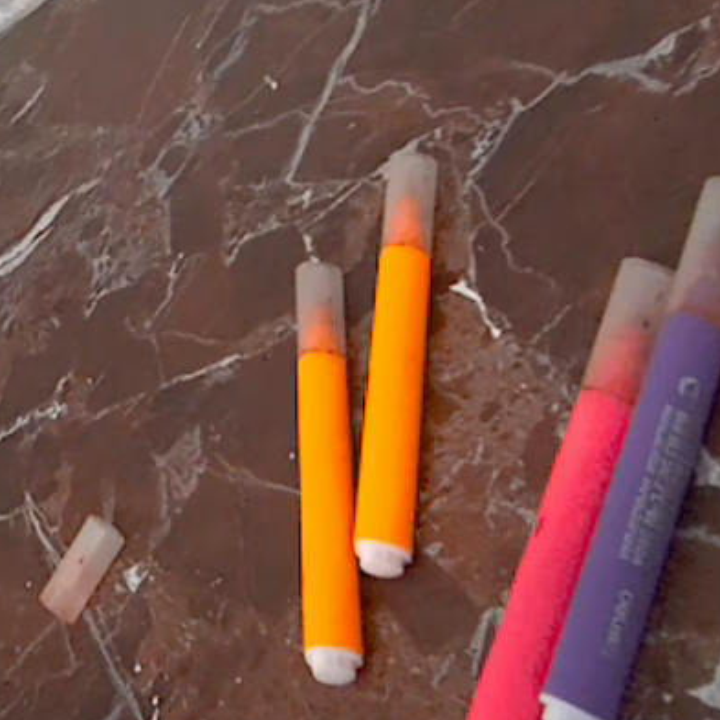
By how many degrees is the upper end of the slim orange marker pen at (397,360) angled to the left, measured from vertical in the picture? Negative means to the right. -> -5
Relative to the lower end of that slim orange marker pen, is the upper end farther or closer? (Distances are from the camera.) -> Farther.
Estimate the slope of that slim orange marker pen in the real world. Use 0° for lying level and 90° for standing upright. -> 0 degrees.
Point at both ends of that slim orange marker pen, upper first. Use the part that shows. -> (415,149) and (378,576)
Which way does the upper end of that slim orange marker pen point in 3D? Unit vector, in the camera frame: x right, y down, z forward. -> x=0.11, y=-0.88, z=0.46
